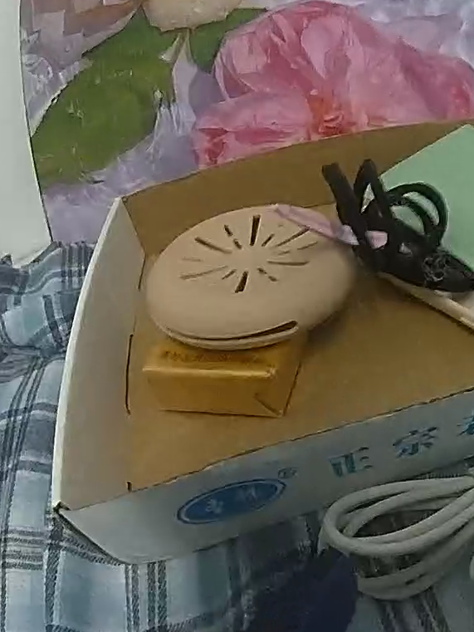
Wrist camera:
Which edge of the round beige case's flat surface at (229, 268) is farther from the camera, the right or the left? left
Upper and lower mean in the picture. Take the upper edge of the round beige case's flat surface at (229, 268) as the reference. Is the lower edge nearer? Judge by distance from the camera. yes
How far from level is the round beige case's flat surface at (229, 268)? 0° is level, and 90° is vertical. 8 deg
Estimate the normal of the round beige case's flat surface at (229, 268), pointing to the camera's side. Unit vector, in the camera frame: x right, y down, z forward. [-0.17, -0.75, -0.63]
